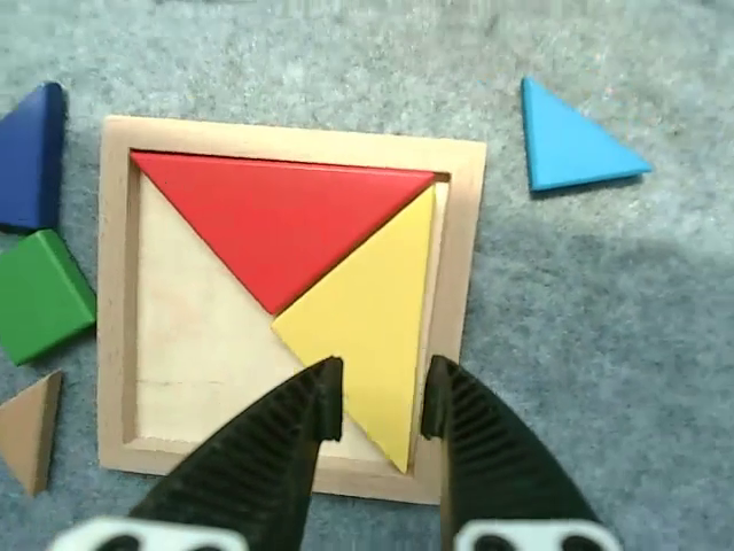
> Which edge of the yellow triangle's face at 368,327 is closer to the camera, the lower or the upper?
the upper edge
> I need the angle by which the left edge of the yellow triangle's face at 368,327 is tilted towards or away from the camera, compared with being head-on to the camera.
away from the camera by 5°
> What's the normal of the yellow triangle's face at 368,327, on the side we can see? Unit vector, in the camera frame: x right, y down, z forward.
(-0.09, 0.15, -0.98)
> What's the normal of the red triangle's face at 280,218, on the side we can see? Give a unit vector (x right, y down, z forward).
(-0.10, 0.15, -0.98)
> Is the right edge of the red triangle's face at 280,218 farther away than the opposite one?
nope
